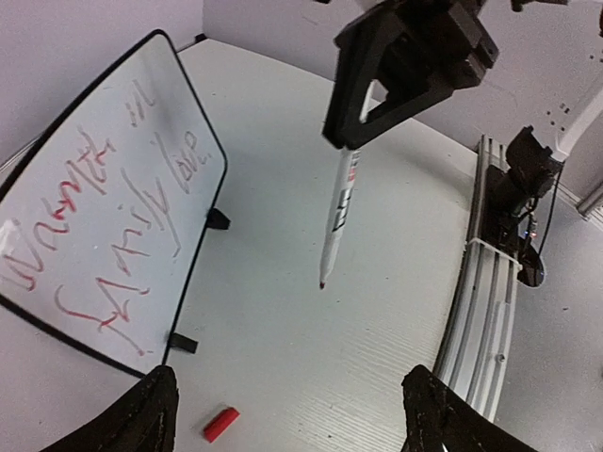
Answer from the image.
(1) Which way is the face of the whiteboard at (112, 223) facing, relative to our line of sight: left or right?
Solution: right
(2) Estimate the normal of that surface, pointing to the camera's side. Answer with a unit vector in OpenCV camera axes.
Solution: [0.97, -0.03, -0.24]
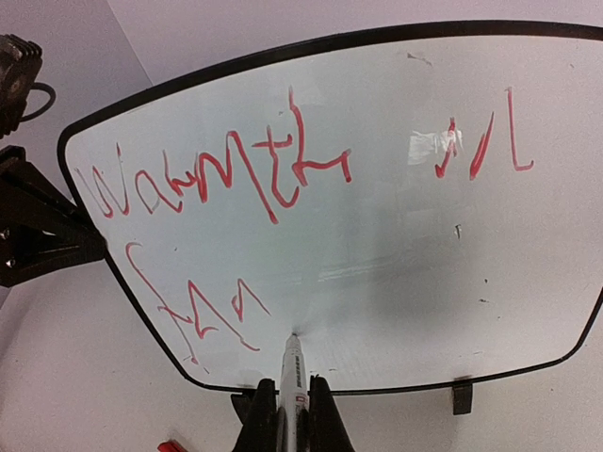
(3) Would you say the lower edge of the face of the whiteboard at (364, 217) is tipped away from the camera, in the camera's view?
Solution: yes
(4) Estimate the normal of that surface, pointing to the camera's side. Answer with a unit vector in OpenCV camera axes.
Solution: [-0.14, 0.52, -0.85]
